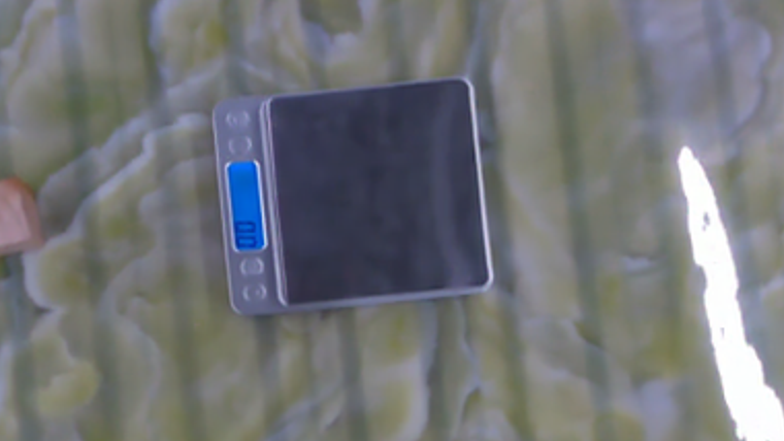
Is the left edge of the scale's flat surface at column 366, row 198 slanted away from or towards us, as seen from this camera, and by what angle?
towards by 7 degrees

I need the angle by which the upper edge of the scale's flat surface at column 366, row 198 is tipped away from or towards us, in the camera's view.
away by 9 degrees

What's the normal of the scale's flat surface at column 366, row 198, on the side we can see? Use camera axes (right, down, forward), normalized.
x=0.15, y=-0.13, z=-0.98

